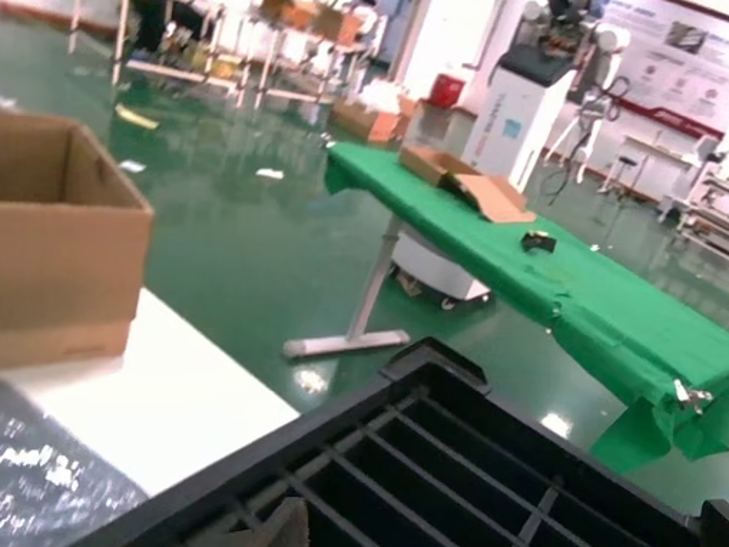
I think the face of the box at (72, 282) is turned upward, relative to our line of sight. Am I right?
No.
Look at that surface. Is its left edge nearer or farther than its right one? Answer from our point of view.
Nearer.
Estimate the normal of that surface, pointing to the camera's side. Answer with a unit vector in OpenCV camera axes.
[0.54, 0.54, -0.65]
